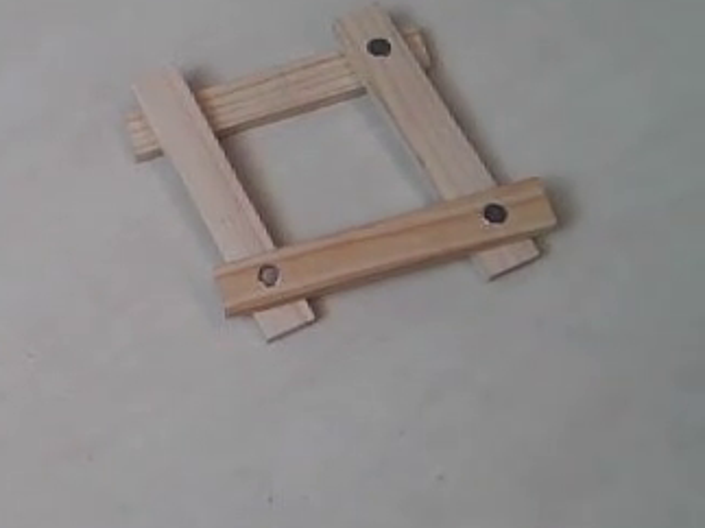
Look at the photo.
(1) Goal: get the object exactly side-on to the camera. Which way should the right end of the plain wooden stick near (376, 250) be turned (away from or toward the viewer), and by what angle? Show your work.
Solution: Ends: right (552, 203); left (219, 293)
Axis, left to right (right, down, forward): x=0.94, y=-0.24, z=0.24
Result: Turn it 15 degrees toward the viewer.
